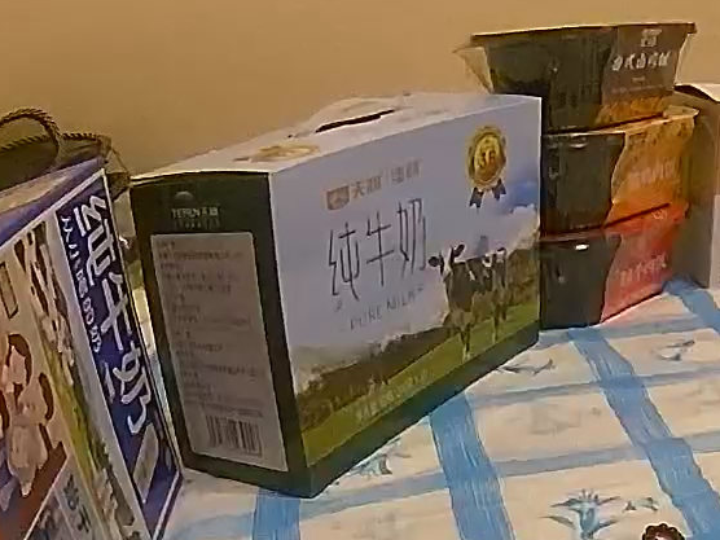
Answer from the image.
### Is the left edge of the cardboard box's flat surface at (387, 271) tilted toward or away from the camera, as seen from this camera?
Toward the camera.

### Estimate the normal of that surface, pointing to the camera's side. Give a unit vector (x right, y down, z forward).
[0.76, 0.08, -0.65]

